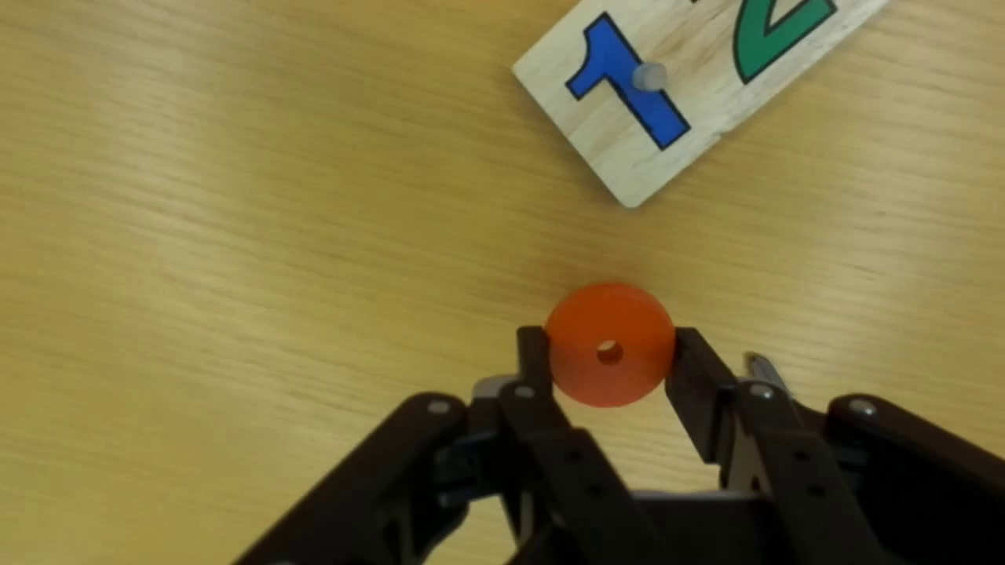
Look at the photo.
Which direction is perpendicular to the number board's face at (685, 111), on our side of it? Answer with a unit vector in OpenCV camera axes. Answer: x=-0.03, y=0.33, z=-0.94
